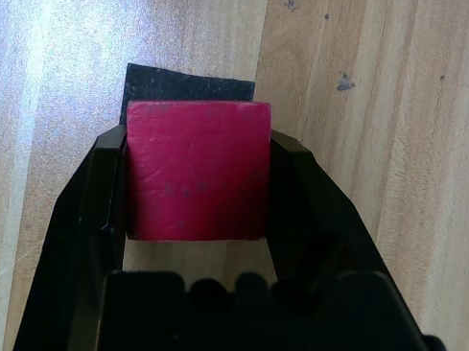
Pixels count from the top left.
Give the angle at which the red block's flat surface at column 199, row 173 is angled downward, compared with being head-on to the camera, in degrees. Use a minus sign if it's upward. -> 10
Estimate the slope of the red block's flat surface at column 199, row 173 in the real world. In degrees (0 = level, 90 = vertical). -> 3°
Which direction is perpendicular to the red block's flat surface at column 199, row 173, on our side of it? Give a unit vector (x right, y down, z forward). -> [0.19, 0.18, -0.96]
